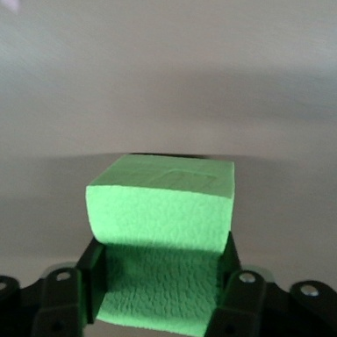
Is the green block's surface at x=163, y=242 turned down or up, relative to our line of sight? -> Down.
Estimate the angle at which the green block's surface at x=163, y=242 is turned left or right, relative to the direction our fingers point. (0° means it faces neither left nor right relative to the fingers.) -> Left by 7°.
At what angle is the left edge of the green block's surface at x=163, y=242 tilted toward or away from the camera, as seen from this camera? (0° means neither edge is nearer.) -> Away by 11°.
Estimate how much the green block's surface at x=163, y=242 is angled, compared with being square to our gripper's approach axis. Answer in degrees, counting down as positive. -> 6
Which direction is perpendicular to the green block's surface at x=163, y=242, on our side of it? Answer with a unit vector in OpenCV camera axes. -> (-0.16, 0.30, -0.94)
